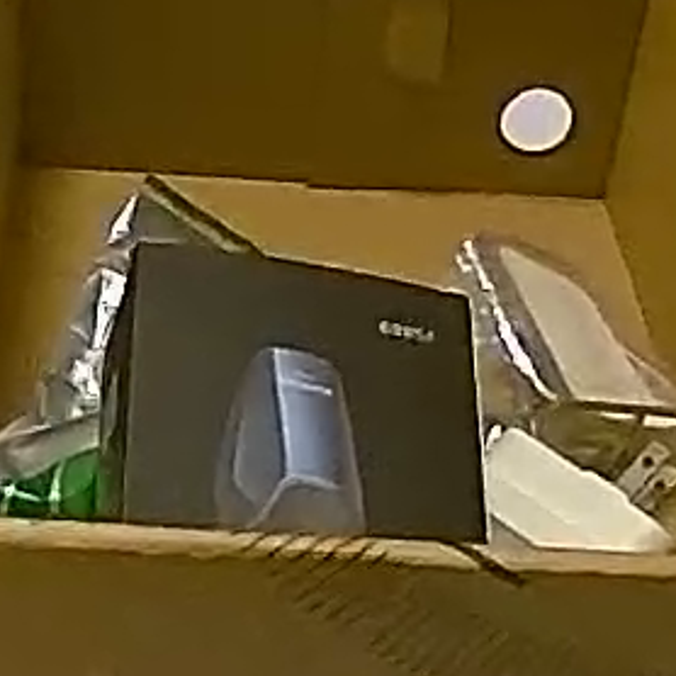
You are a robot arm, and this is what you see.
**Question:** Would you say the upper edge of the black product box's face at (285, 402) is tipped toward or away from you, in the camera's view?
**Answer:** Away.

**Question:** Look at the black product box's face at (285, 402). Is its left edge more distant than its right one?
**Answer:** Nope.

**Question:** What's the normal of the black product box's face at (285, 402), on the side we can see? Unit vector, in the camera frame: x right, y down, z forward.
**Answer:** [0.27, -0.60, -0.75]

